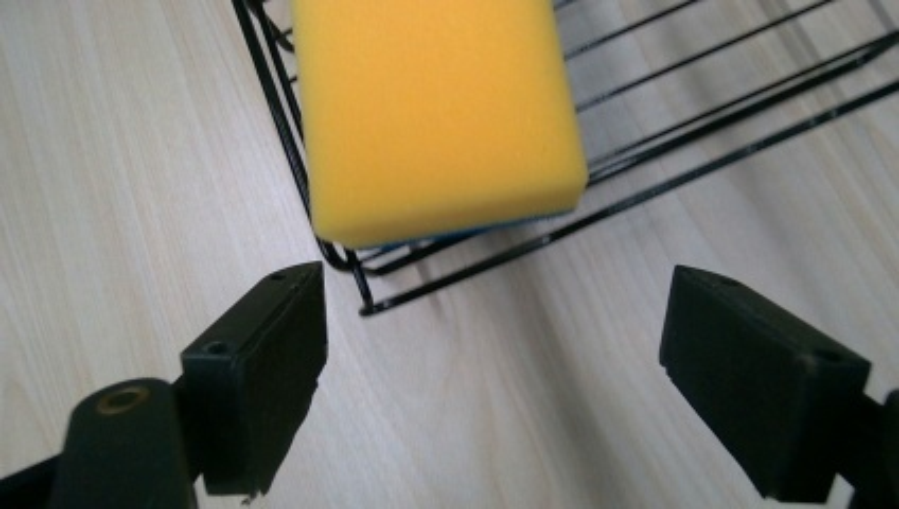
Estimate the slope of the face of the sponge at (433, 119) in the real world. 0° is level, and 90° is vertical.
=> 9 degrees
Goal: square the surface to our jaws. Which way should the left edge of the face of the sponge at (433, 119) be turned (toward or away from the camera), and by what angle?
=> 0 degrees
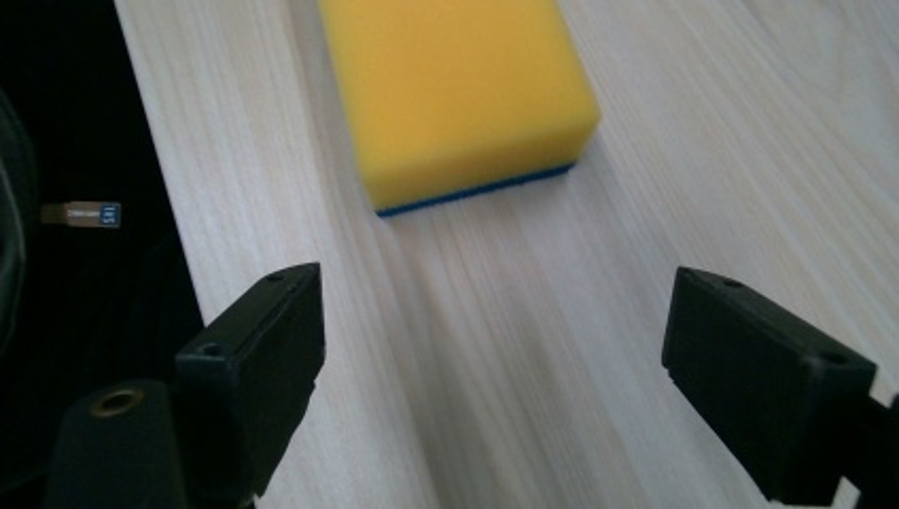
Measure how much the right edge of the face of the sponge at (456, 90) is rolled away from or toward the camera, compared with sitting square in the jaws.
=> 0 degrees
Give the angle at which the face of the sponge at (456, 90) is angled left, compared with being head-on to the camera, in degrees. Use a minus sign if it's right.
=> -2
